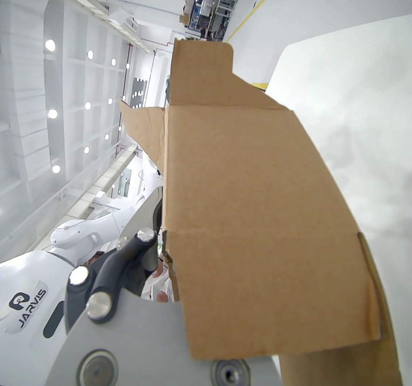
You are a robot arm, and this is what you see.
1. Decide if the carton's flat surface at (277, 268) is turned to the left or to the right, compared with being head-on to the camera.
right
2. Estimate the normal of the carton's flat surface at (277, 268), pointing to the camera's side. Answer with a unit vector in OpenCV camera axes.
(0.15, -0.44, -0.89)
